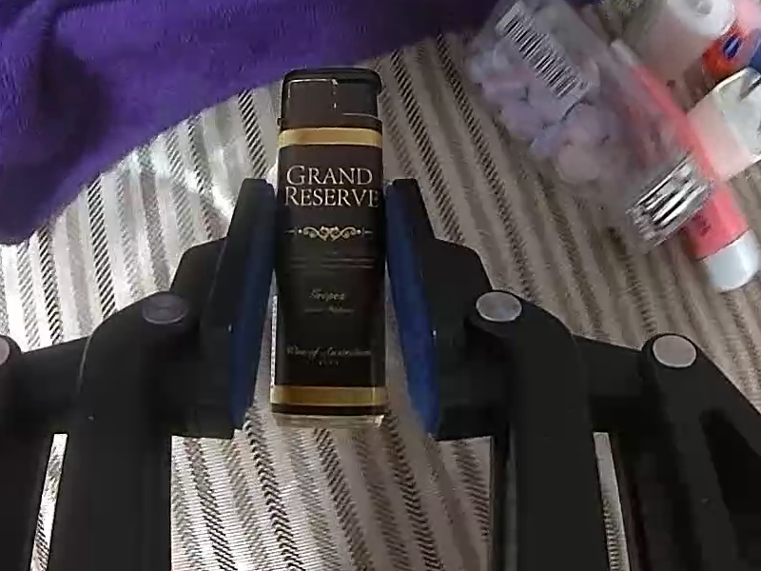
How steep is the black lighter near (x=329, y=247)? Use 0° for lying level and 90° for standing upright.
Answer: 2°
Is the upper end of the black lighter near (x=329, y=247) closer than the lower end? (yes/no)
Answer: no
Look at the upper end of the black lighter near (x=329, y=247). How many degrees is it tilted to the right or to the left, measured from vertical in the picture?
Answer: 2° left
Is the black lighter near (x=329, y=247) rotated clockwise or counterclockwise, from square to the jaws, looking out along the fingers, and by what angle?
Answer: 3° CCW
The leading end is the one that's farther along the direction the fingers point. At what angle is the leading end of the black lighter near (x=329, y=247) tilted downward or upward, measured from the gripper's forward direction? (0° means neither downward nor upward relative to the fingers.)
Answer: 46° up
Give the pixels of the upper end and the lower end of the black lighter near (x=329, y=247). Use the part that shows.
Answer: (x=323, y=68) and (x=336, y=425)
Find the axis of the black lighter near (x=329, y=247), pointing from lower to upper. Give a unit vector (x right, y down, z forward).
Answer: [-0.06, -0.99, 0.09]
